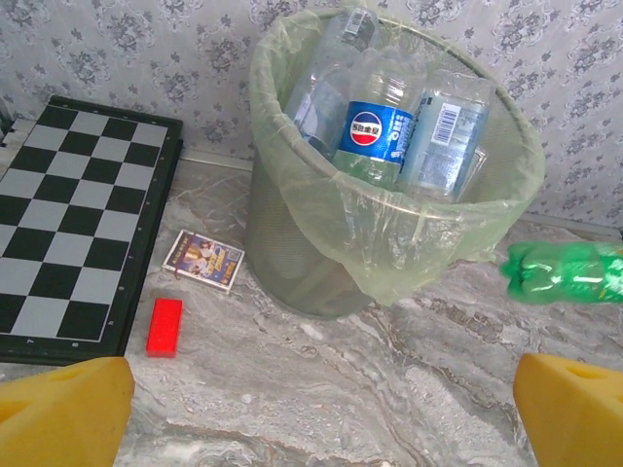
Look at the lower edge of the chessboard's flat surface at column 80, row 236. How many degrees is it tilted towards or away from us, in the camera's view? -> towards us by 33 deg
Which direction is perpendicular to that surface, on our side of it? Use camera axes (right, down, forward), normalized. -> [0.25, -0.53, -0.81]
